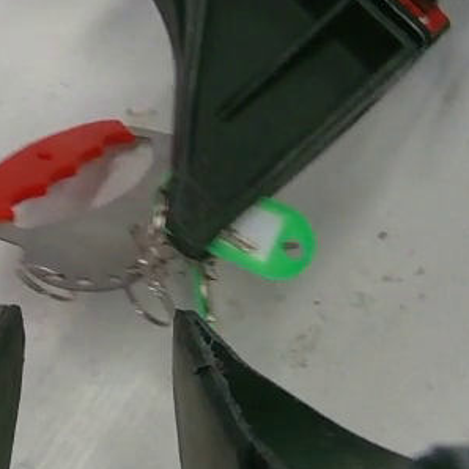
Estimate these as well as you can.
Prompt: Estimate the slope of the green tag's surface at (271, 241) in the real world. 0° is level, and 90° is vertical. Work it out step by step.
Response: Normal (right, down, forward): [0.18, -0.25, -0.95]
Up: [0.11, -0.36, -0.93]
Result: 7 degrees

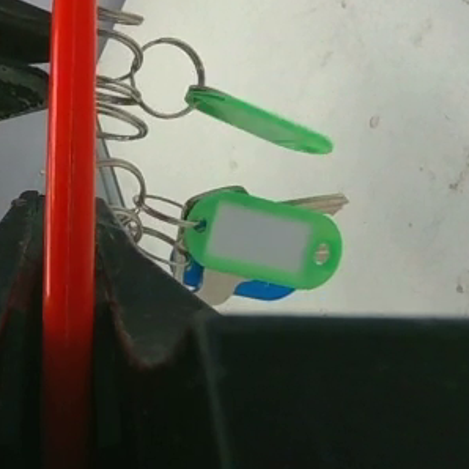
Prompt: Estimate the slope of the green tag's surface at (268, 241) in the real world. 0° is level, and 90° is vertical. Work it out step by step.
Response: Normal (right, down, forward): [0.31, 0.18, -0.93]
Up: [-0.82, -0.11, -0.56]
Result: 76 degrees

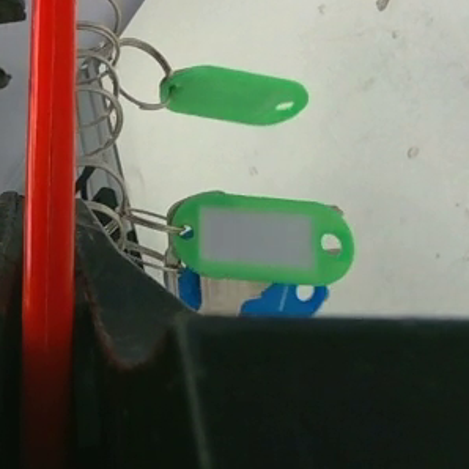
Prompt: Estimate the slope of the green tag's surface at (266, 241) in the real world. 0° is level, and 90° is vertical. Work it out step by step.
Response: Normal (right, down, forward): [0.20, 0.06, -0.98]
Up: [-0.75, -0.22, -0.62]
Result: 63 degrees

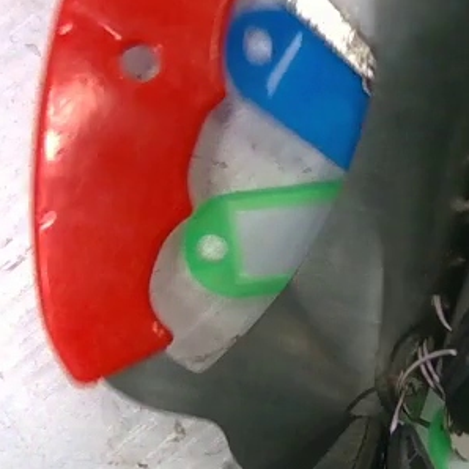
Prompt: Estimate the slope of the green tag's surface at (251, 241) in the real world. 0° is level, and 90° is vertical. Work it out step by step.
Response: Normal (right, down, forward): [-0.10, 0.10, -0.99]
Up: [-0.05, 0.10, -0.99]
Result: 3 degrees

